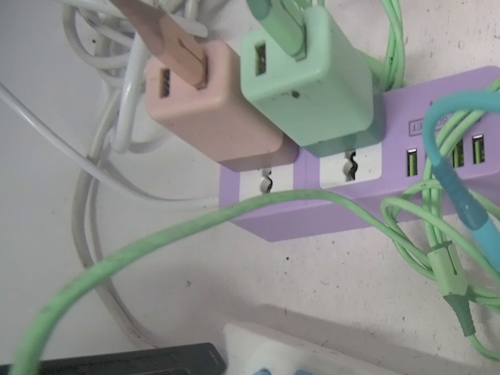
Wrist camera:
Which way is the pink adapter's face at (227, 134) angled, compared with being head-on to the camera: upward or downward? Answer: down
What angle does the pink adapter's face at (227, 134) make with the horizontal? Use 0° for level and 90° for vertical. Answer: 88 deg
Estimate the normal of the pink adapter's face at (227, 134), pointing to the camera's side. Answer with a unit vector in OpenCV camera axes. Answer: [-0.07, 0.91, -0.40]
